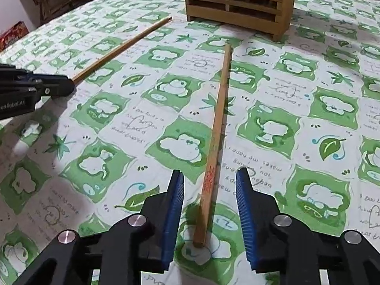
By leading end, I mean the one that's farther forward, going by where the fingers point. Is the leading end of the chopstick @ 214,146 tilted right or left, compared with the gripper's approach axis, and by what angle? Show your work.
Ends: upper 229,44; lower 198,246
Axis, lower to upper (right, down, forward): [0.19, -0.78, 0.60]
Fingers: [0.08, -0.36, 0.93]
Result: Right by 9°
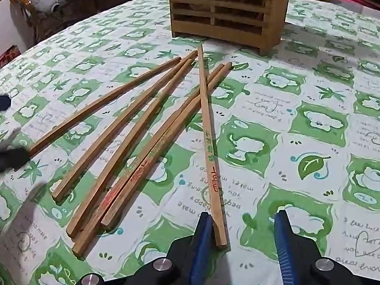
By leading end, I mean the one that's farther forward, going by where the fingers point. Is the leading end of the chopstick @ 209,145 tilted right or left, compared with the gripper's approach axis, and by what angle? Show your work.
Ends: upper 200,44; lower 222,246
Axis, lower to upper (right, down, forward): [-0.03, -0.72, 0.69]
Fingers: [0.21, -0.20, 0.96]
Result: Left by 12°
